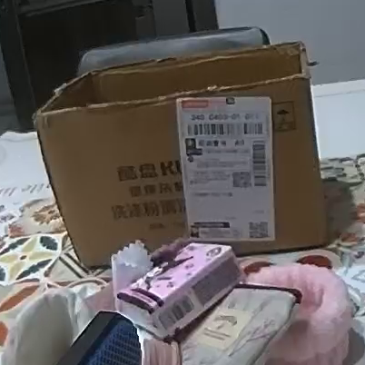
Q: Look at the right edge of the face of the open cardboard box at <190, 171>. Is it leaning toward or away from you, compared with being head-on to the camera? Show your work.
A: Normal (right, down, forward): x=-0.17, y=0.44, z=-0.88
Result: Toward
